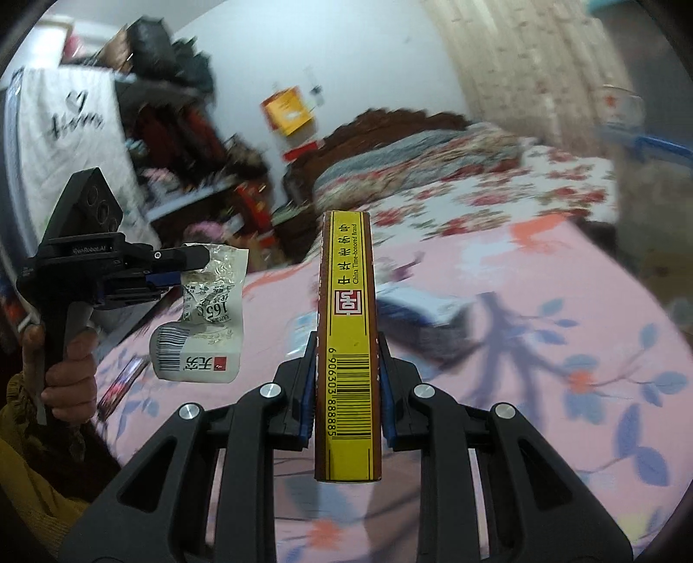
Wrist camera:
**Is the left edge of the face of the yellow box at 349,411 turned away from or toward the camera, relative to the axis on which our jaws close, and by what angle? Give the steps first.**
Normal (right, down, forward): x=-0.04, y=-0.62, z=-0.78
Line between the fingertips: x=1.00, y=0.00, z=0.01
Result: away by 3 deg

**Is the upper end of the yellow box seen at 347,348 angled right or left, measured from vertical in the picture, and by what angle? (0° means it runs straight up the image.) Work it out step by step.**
Ends: upper 344,210; lower 349,483
Result: left by 1 deg

